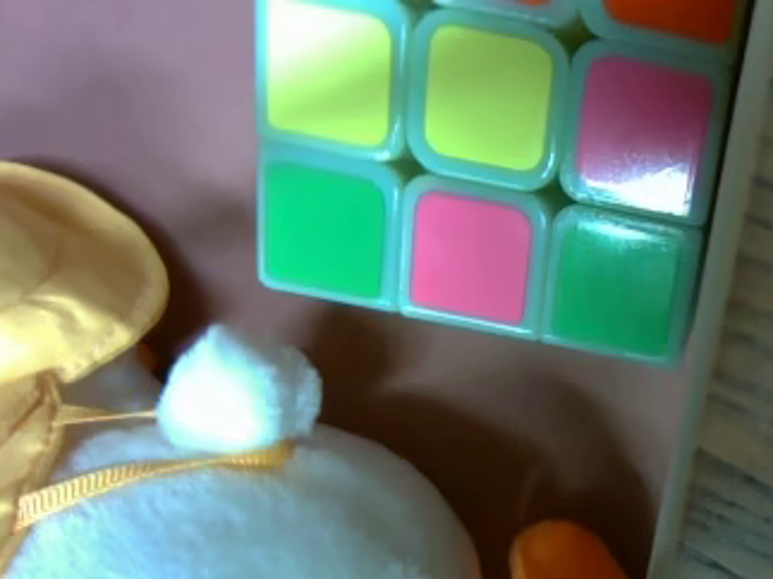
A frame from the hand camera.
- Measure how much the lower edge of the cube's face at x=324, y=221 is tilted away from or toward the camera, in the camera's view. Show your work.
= Normal (right, down, forward): [-0.45, 0.20, -0.87]
Result: away by 9°
